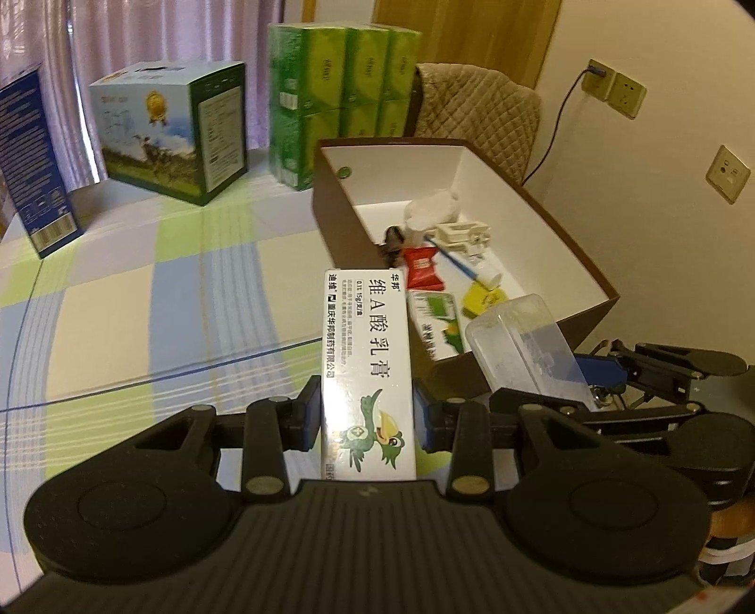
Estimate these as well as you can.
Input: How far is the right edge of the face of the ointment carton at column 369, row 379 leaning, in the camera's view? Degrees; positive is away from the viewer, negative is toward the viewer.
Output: 3
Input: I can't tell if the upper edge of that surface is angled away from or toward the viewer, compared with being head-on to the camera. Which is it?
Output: Away
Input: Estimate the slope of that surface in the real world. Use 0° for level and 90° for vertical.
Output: 14 degrees
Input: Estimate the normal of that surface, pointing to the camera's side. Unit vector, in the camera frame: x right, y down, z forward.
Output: [0.07, -0.43, -0.90]
